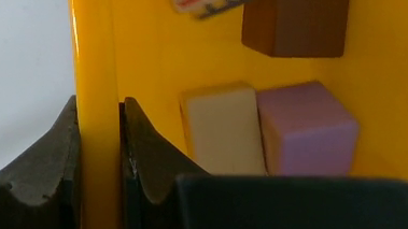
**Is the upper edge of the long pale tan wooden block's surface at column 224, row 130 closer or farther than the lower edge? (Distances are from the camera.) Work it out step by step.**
Normal (right, down, forward): x=0.36, y=0.19, z=-0.91
Result: Closer

